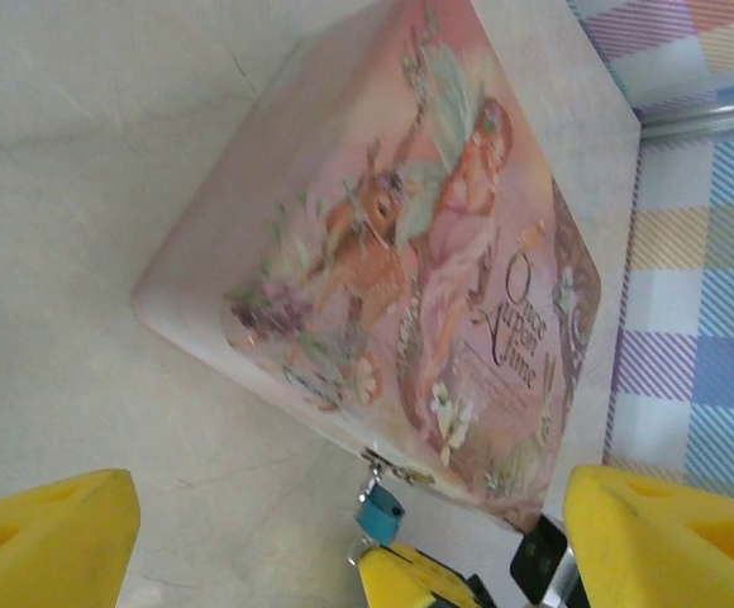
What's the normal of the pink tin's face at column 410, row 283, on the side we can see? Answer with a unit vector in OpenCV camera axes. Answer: (0.73, 0.06, -0.68)
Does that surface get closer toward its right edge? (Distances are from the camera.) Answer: no
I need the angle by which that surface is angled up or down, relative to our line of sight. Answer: down by 3°
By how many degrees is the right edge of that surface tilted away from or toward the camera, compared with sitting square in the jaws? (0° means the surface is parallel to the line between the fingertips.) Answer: away by 45°
